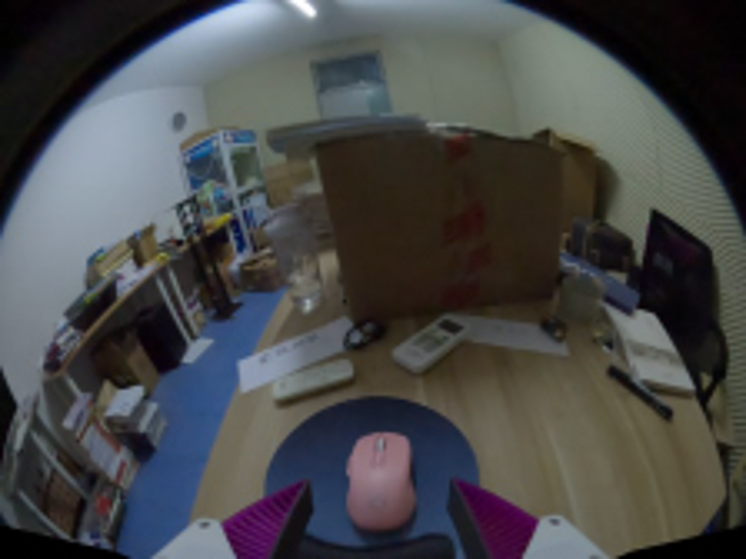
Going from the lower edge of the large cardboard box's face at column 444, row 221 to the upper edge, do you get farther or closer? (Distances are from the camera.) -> Closer
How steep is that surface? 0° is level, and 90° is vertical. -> 90 deg
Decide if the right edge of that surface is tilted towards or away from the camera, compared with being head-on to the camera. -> Away
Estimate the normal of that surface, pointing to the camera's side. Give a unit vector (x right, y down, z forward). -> x=0.10, y=0.39, z=-0.92
